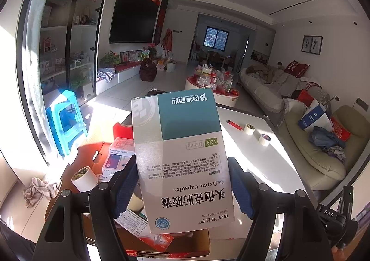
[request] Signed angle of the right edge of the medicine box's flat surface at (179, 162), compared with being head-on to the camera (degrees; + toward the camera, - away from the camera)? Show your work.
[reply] Normal (right, down, forward): [0.00, -0.25, -0.97]
Result: 2
